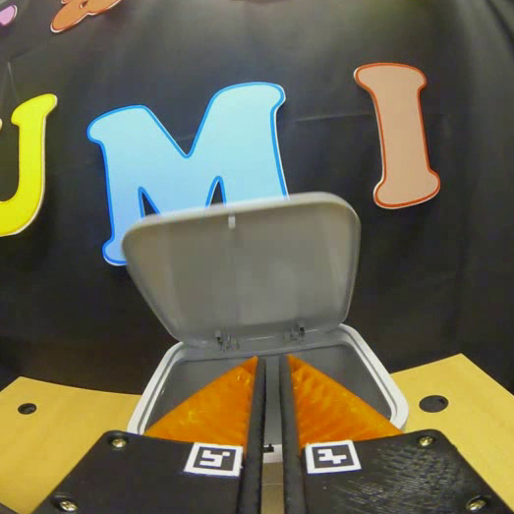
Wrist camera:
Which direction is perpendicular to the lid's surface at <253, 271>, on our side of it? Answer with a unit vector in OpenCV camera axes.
(0.07, 0.63, -0.77)
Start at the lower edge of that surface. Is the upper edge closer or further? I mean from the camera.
Closer.
